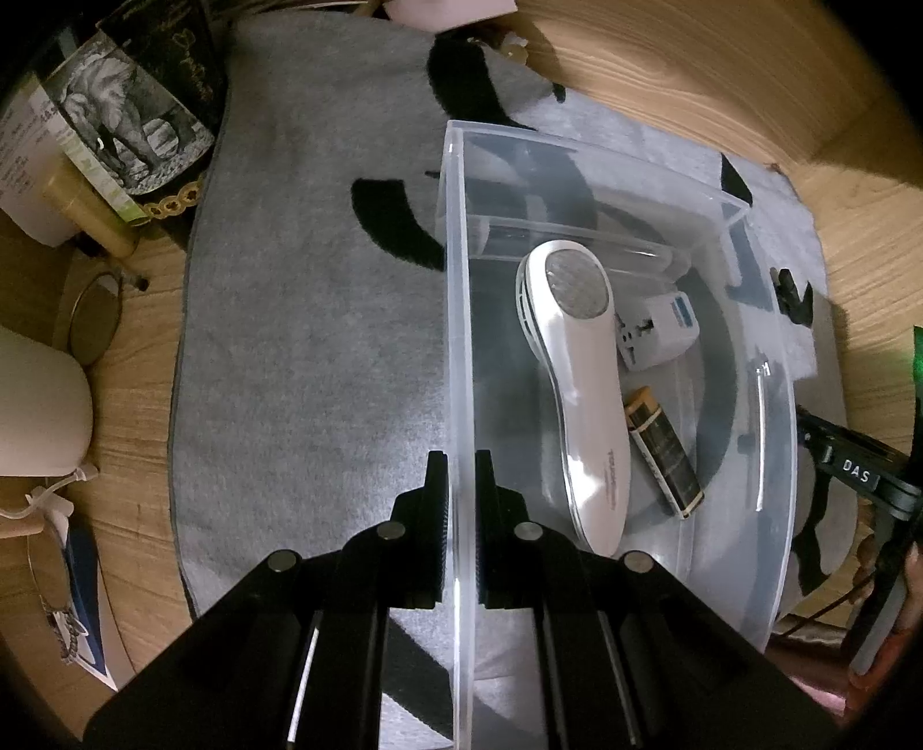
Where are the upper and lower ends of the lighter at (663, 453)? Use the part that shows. (630, 394) and (693, 513)
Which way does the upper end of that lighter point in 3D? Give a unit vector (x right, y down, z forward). x=-0.56, y=-0.83, z=0.07
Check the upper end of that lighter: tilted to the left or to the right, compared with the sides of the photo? Left
